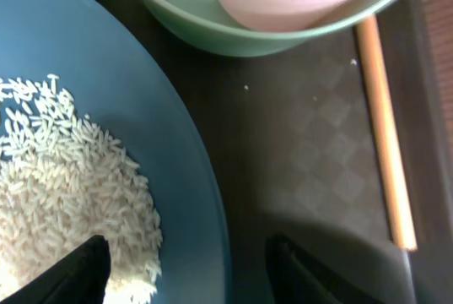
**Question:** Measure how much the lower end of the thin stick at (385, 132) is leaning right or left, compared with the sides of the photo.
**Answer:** Right by 10 deg

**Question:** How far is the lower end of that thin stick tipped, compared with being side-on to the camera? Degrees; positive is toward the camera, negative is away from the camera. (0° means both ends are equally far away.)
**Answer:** -2

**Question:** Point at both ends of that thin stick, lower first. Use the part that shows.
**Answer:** (406, 249) and (364, 18)

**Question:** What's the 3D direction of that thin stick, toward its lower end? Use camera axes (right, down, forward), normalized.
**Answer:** x=0.17, y=0.98, z=0.02

